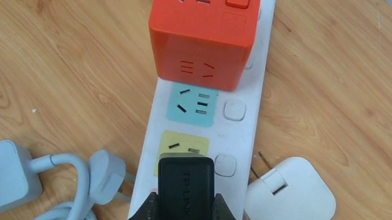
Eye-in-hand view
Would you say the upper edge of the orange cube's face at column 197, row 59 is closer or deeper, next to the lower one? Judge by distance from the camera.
Closer.
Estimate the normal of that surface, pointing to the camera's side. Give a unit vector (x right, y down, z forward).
(-0.17, 0.91, -0.37)
